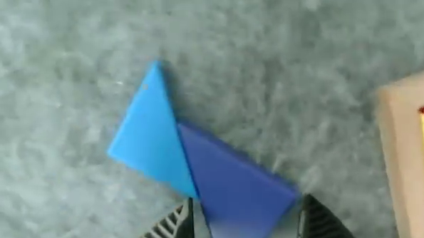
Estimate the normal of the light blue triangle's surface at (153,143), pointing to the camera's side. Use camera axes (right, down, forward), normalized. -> x=0.01, y=0.17, z=-0.99
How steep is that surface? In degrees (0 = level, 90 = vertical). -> 3°
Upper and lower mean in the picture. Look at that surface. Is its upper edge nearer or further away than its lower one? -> nearer
